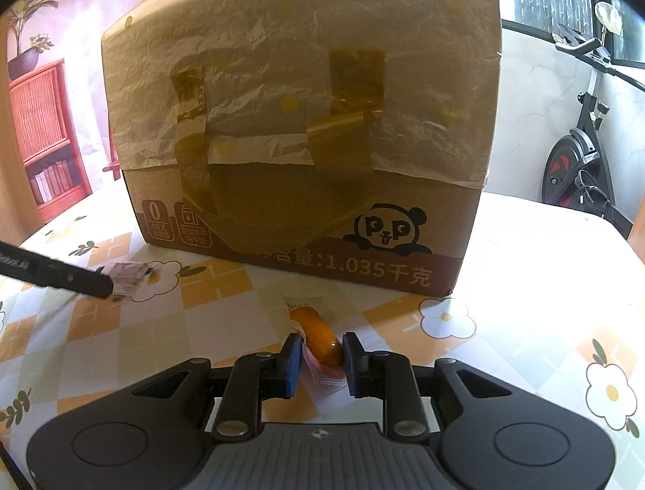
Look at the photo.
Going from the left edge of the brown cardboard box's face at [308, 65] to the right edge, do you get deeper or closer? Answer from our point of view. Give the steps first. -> Normal (right, down, forward): (-0.31, 0.53, -0.79)
Result: Closer.
